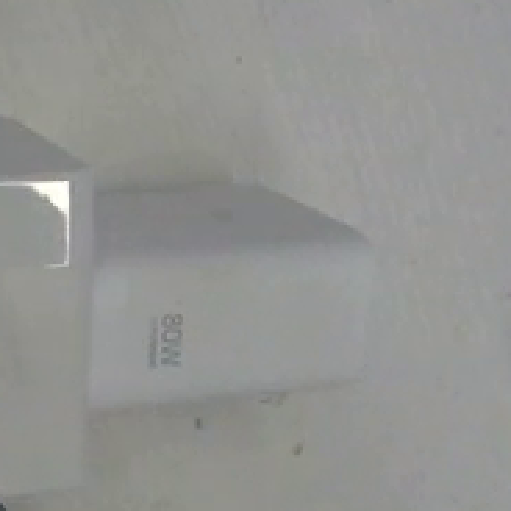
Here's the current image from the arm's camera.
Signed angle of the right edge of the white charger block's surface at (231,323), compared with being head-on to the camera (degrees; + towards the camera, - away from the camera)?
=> -27
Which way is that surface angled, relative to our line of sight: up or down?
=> Down.
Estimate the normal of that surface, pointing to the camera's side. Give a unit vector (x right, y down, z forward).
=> (0.46, 0.18, -0.87)
